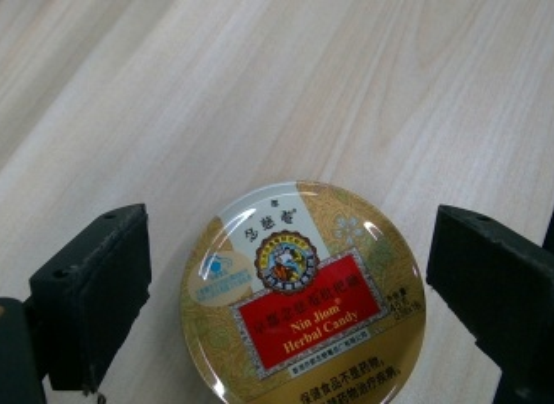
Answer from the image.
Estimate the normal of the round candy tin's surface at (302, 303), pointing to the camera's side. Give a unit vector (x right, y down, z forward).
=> x=0.09, y=-0.24, z=-0.97
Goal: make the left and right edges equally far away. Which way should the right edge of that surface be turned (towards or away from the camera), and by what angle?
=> turn it towards the camera by 9 degrees
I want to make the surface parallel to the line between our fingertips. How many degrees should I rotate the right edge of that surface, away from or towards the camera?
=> turn it towards the camera by 2 degrees
